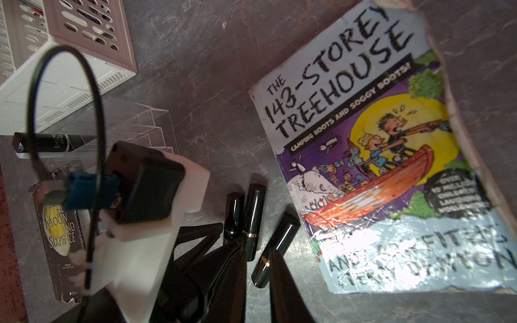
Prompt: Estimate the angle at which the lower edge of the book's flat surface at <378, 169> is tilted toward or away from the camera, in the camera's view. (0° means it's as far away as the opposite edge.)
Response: 11 degrees away from the camera.

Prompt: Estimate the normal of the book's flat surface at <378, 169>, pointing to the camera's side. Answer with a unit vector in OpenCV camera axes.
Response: (-0.49, 0.16, -0.86)

